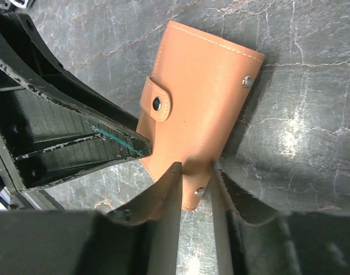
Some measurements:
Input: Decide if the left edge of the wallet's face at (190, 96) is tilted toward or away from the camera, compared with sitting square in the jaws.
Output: Away.
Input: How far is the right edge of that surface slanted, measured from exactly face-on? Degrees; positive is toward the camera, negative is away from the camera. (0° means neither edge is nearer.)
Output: 46
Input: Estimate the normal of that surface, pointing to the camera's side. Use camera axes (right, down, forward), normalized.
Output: x=-0.75, y=0.07, z=-0.65
